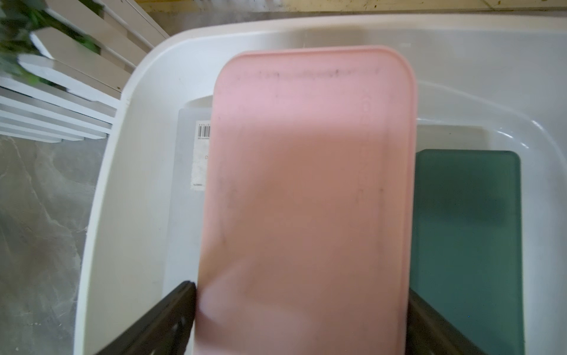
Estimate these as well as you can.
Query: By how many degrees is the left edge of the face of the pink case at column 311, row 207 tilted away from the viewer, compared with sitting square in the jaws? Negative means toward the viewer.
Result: 9
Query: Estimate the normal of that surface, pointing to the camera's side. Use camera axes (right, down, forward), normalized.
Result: (-0.19, -0.02, -0.98)
